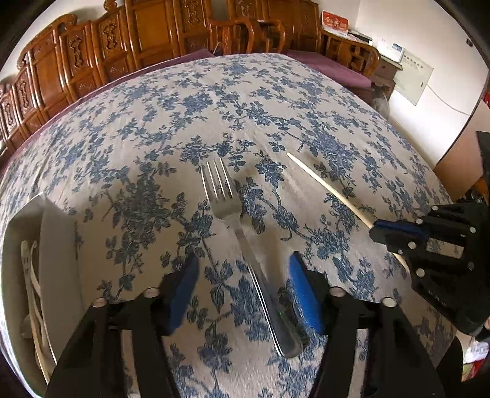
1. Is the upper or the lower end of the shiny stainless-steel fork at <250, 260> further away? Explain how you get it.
Ends: lower <294, 356>; upper <209, 161>
Axis, upper to lower (right, down, forward): [0.38, 0.79, -0.49]
Result: The upper end.
